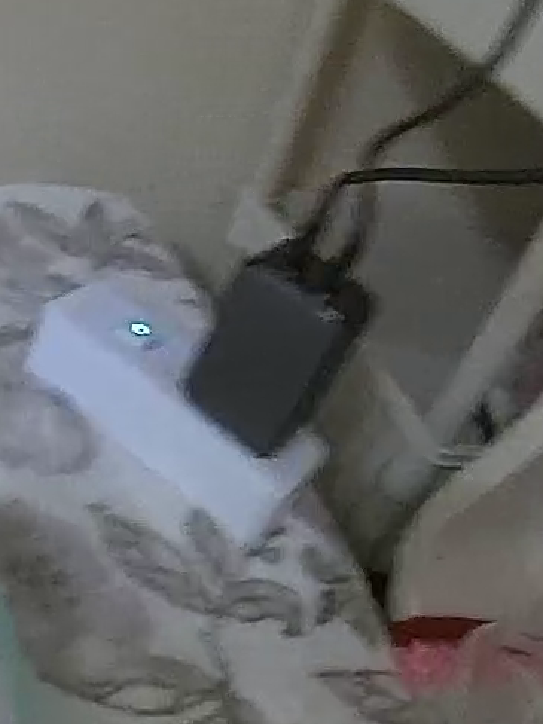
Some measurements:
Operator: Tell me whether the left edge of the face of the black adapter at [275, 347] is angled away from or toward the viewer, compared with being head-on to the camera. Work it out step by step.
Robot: Normal (right, down, forward): [-0.36, 0.39, -0.85]
Result: away
